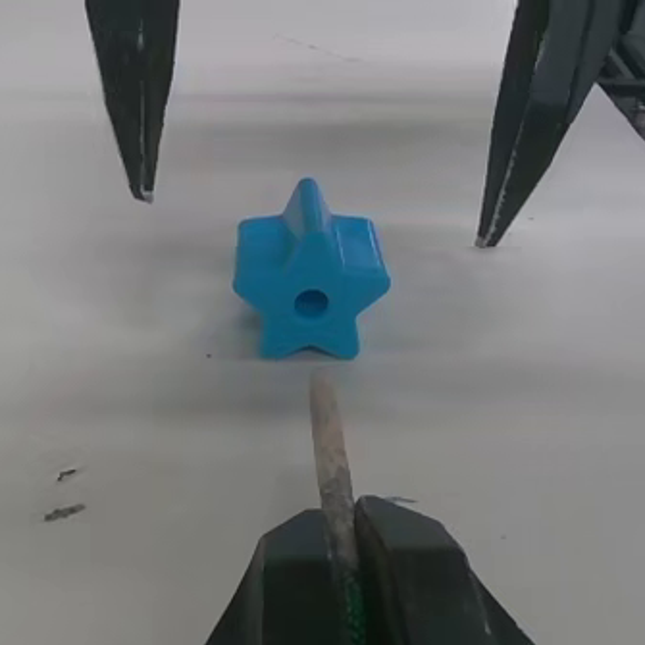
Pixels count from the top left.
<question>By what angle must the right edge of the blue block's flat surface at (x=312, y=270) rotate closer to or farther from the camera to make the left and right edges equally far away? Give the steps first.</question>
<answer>Normal (right, down, forward): [0.03, 0.51, -0.86]
Result: Turn it closer to the camera by 1°</answer>
